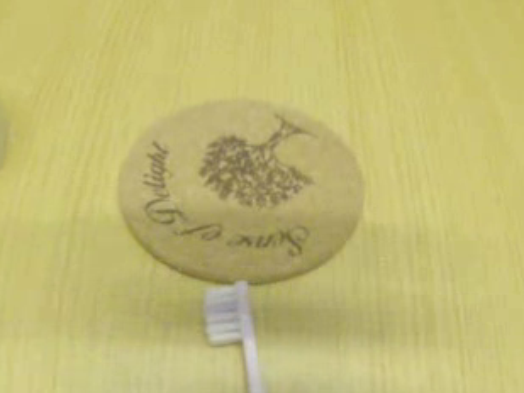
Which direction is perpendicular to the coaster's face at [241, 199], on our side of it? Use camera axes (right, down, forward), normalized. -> (0.13, -0.61, -0.78)
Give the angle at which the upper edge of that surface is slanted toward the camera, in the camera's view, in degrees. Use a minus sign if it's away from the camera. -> -38
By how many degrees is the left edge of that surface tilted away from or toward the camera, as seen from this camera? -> 7° toward
